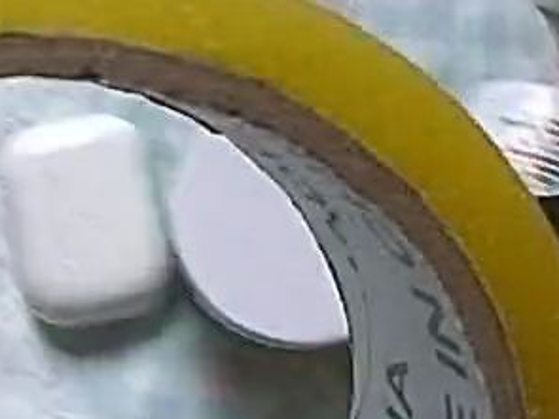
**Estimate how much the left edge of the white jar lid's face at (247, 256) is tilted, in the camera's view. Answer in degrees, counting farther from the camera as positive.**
-2

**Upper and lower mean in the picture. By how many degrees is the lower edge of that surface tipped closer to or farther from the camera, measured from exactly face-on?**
closer by 6°

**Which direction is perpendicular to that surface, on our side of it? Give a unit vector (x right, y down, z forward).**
[0.07, -0.15, -0.99]

